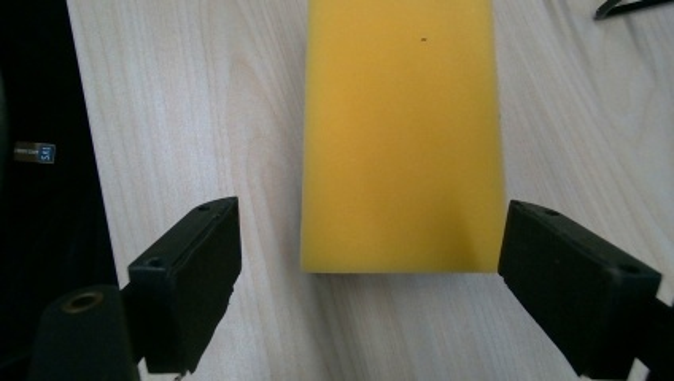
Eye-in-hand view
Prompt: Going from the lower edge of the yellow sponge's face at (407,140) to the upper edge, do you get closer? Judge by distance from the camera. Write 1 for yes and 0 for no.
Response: 0

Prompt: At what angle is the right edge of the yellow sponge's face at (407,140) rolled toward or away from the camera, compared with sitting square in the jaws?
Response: 1° away from the camera

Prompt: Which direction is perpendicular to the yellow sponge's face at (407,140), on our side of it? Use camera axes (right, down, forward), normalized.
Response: x=0.03, y=-0.15, z=-0.99

